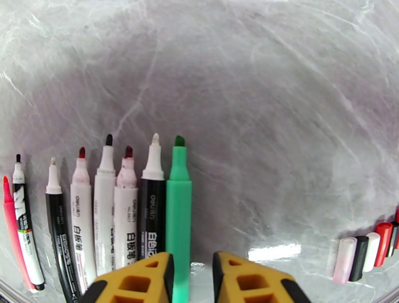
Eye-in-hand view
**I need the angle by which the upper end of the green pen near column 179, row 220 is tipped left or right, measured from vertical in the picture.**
left by 2°

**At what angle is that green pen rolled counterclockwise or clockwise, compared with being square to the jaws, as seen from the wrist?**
counterclockwise by 2°

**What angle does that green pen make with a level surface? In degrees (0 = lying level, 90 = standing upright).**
5°

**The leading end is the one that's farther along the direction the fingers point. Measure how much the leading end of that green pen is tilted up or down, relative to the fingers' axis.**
up by 57°

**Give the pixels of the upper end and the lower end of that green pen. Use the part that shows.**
column 177, row 135 and column 182, row 302

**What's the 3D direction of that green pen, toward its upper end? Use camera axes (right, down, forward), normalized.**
[-0.02, -0.99, 0.13]

